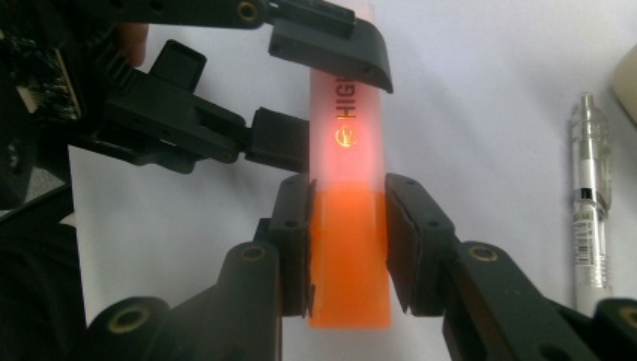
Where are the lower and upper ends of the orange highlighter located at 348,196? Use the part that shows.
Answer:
351,327 and 345,69
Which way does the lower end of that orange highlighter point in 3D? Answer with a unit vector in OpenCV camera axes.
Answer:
[0.00, 0.97, -0.24]
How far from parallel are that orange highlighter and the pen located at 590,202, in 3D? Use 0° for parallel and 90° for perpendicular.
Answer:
16 degrees
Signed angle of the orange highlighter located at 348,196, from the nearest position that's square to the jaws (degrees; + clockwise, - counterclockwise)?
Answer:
0
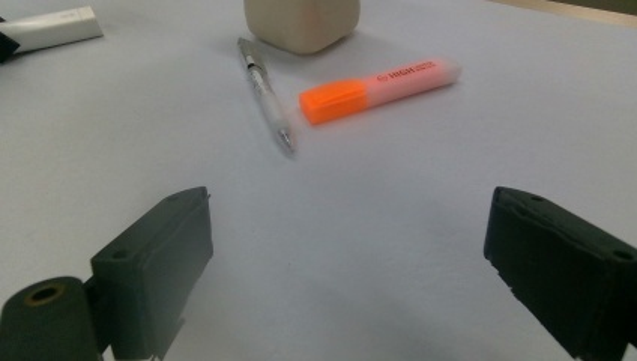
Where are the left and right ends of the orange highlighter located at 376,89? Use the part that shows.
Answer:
301,109 and 460,67
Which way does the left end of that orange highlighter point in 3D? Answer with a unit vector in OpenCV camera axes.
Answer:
[-0.92, 0.30, -0.24]
